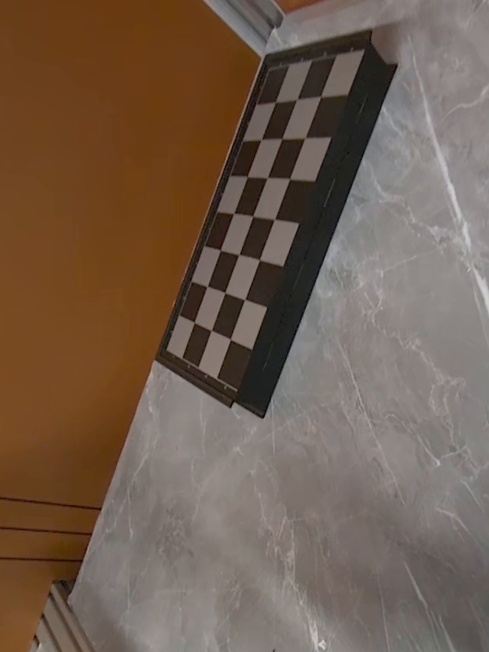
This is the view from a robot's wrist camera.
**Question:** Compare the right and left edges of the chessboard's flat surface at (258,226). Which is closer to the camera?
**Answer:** Right

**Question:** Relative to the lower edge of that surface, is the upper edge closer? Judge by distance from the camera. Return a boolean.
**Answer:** False

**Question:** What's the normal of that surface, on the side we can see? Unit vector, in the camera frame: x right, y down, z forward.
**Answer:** x=-0.77, y=-0.34, z=-0.54

